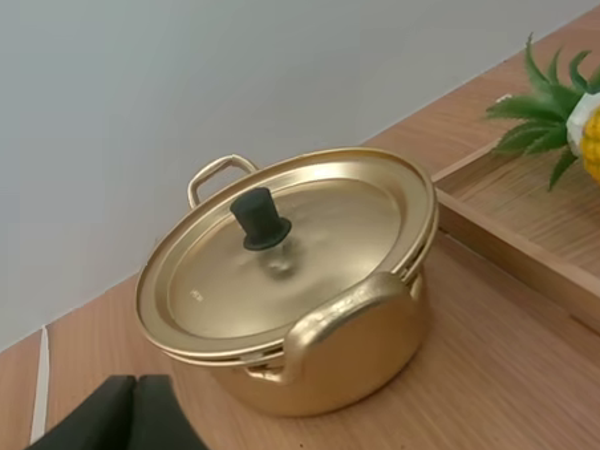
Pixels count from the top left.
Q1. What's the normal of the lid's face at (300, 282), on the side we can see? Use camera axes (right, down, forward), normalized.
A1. [-0.38, -0.78, -0.49]

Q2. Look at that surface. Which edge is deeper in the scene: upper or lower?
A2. Upper.

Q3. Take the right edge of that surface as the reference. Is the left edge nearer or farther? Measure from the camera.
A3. Farther.

